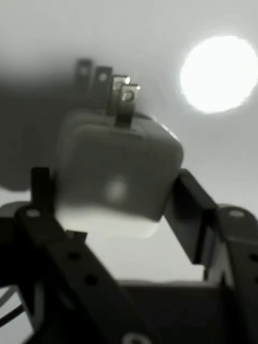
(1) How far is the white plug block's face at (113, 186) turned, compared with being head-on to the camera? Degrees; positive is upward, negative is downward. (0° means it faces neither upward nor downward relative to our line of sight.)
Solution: -25
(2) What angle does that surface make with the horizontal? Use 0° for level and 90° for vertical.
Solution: 7°
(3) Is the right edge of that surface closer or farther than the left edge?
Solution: farther
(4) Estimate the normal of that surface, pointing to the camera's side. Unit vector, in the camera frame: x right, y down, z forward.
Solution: x=0.20, y=0.39, z=-0.90
